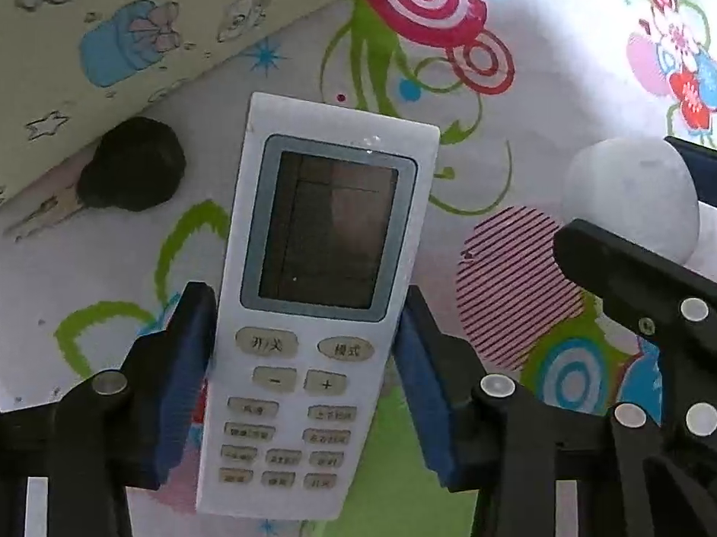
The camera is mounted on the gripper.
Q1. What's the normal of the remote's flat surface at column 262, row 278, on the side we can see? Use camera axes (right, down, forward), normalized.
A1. x=0.21, y=0.29, z=-0.93

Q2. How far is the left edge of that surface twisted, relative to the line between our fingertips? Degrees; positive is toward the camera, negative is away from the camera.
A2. 4

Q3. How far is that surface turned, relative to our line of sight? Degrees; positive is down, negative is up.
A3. 18

